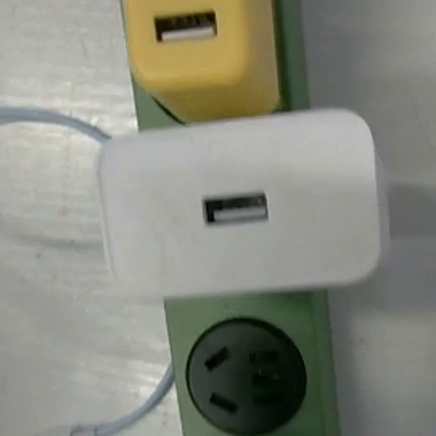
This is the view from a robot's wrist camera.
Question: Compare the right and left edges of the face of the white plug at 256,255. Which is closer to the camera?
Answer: right

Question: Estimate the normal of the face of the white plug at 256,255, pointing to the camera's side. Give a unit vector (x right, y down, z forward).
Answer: x=-0.29, y=-0.02, z=-0.96

